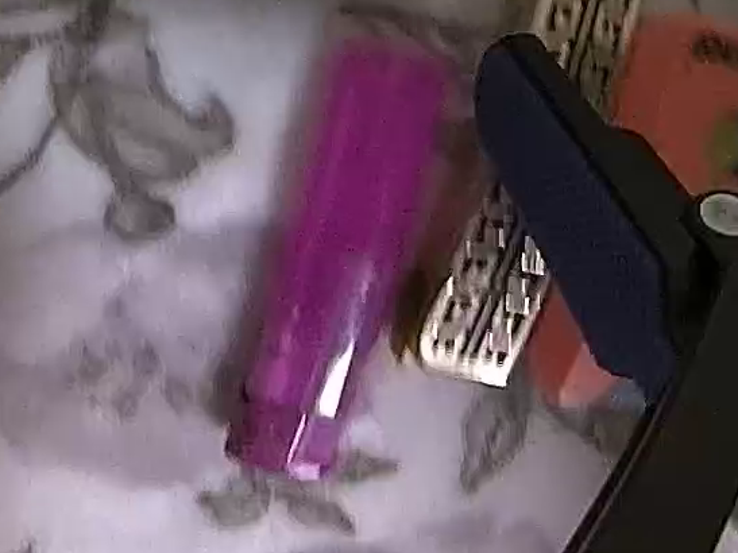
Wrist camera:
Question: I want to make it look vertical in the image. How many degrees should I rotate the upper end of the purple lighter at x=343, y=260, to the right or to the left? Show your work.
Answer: Ends: upper x=399, y=40; lower x=271, y=473
Result: turn it 17 deg to the left

